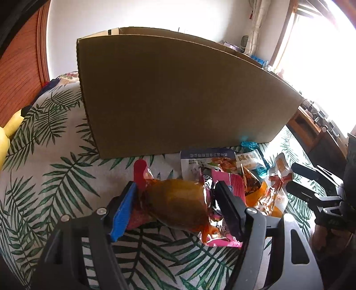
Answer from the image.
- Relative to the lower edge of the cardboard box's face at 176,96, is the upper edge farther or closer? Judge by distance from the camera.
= Closer.
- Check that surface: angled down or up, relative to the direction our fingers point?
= Down.
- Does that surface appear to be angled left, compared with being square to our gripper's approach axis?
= No.
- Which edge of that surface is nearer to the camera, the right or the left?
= Left.
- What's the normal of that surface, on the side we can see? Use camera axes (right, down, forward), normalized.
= (0.27, 0.79, -0.55)
